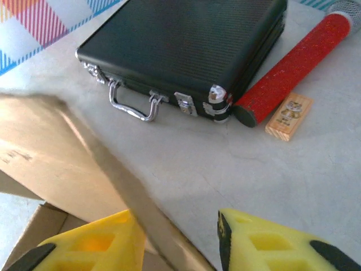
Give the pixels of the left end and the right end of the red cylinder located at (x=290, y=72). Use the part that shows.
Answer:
(x=240, y=121) and (x=360, y=5)
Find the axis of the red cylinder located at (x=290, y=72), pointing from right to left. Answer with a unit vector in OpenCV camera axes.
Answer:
[-0.73, 0.67, -0.16]
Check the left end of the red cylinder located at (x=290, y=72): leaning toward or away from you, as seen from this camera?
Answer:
Toward me
